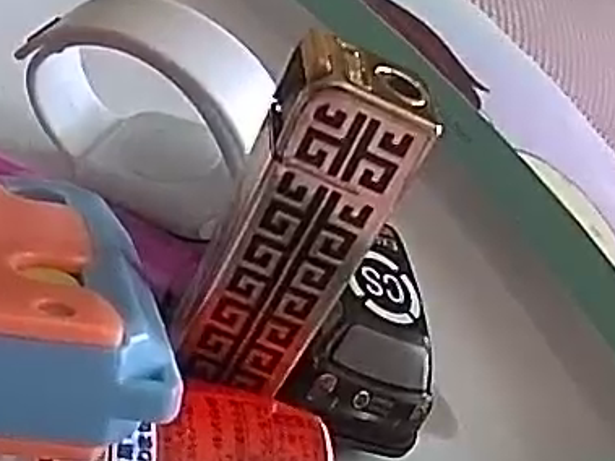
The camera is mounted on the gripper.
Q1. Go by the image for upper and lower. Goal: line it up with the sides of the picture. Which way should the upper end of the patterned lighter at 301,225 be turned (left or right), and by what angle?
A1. turn it left by 27 deg

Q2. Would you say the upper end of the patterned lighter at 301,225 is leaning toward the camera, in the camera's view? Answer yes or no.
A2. yes

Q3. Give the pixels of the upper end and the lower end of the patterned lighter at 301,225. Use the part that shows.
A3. 382,55 and 211,393

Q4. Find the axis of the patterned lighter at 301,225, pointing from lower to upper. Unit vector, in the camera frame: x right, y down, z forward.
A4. x=0.41, y=-0.73, z=-0.54

